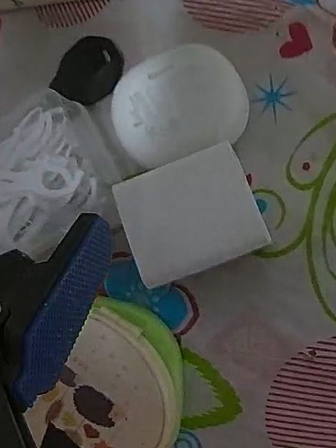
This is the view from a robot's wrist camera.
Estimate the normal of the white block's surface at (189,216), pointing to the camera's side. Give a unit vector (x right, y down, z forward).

(-0.27, -0.08, -0.96)

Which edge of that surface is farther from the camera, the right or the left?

Left.

